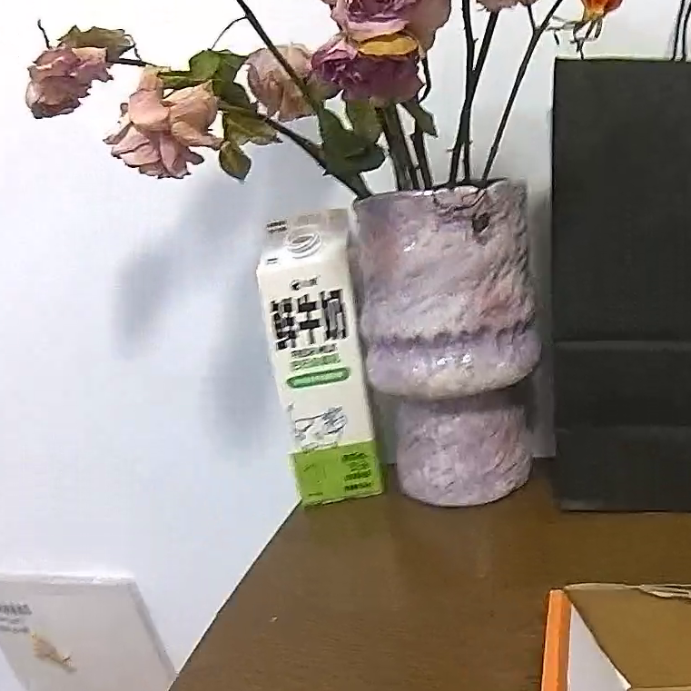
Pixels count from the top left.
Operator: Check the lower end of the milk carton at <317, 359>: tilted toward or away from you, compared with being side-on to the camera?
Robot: Away
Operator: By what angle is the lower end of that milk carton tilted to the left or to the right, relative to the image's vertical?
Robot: 10 degrees right
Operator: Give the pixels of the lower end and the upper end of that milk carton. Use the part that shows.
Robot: <346, 502> and <296, 215>
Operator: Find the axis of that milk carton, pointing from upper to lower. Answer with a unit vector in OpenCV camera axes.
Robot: (0.18, 0.97, 0.18)
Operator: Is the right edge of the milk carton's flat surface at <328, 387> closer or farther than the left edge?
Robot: Closer
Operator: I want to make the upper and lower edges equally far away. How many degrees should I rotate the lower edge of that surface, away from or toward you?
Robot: Turn it 17 degrees toward me
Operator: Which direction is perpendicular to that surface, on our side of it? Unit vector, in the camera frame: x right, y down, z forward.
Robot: (-0.14, 0.22, -0.97)
